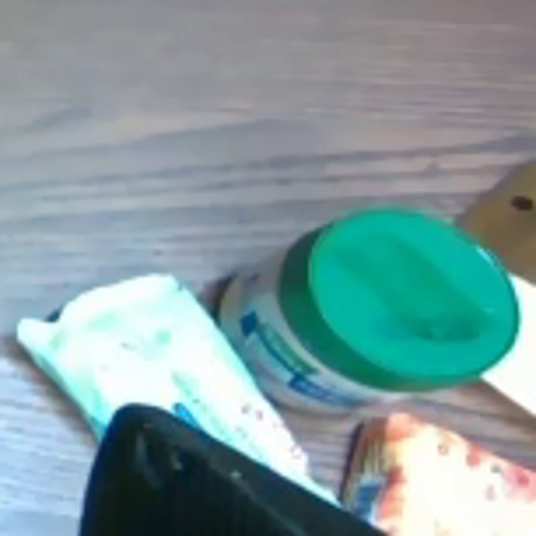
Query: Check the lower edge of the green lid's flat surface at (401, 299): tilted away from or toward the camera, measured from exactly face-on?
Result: Toward.
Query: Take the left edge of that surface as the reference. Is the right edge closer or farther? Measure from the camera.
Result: Farther.
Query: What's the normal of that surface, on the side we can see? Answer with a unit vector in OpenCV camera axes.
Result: [0.38, -0.29, -0.88]
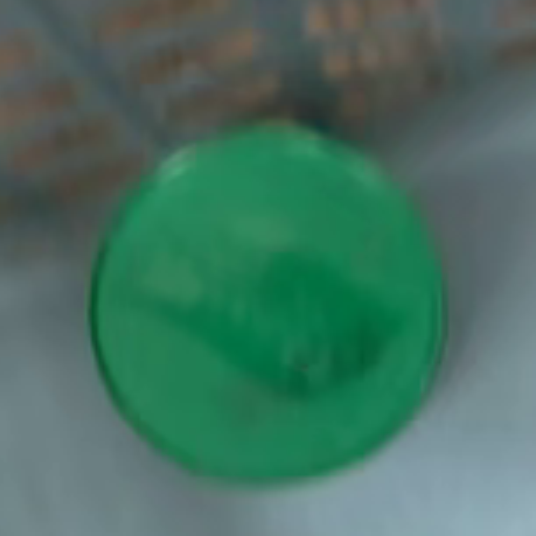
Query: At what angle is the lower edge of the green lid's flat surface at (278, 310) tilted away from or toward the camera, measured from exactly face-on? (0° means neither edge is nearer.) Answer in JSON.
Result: {"direction": "toward", "degrees": 3}
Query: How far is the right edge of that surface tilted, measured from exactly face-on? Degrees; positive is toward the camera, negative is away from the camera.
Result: 7
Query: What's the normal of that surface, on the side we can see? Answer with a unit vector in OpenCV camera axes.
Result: [-0.14, -0.08, -0.99]
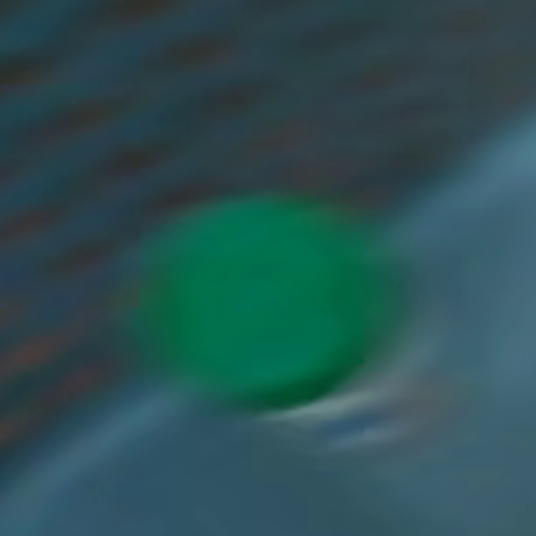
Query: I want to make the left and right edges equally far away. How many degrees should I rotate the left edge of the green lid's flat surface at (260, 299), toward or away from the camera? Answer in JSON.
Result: {"turn": "toward", "degrees": 24}
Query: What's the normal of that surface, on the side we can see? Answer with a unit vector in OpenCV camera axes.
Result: [-0.38, -0.32, -0.86]
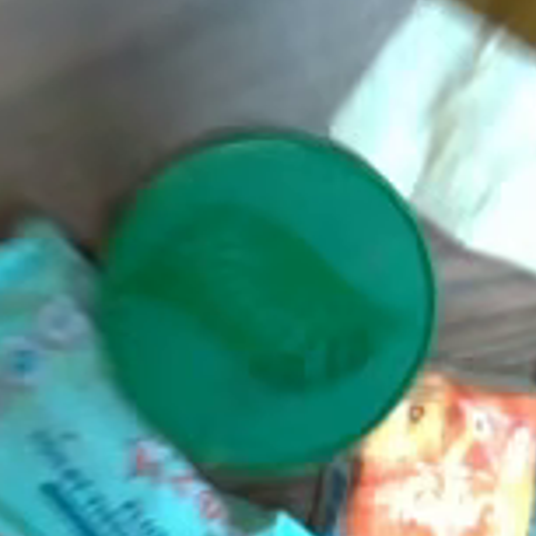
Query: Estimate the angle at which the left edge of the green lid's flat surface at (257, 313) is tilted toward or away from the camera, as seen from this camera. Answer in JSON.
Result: {"direction": "toward", "degrees": 3}
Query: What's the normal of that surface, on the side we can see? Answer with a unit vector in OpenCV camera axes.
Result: [0.06, 0.15, -0.99]
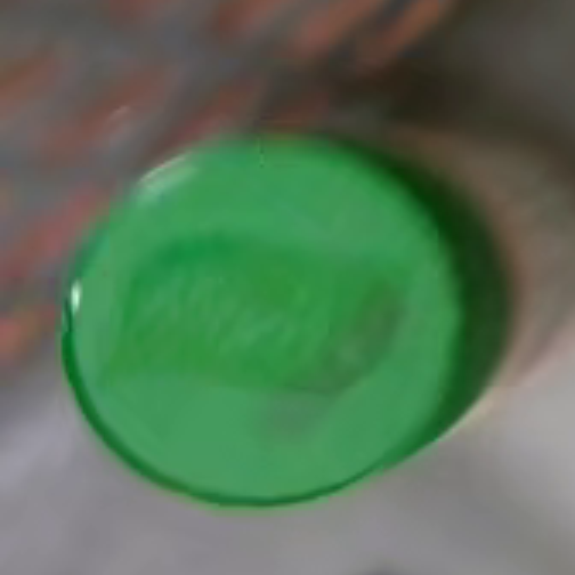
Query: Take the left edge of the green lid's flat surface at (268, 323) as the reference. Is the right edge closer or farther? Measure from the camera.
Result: Closer.
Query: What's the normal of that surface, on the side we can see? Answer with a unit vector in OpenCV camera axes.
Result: [-0.48, 0.12, -0.87]
